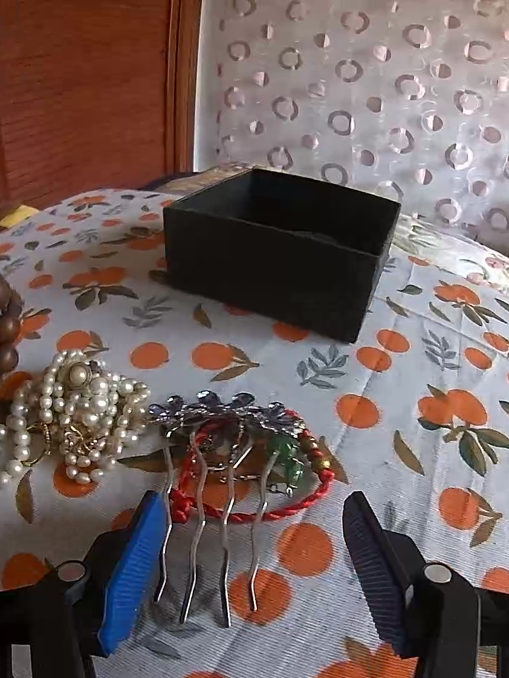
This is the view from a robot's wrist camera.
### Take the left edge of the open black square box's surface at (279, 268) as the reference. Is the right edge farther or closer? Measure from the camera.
closer

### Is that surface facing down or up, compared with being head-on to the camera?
down

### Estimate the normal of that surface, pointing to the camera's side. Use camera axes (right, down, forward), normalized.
(-0.42, 0.56, -0.71)

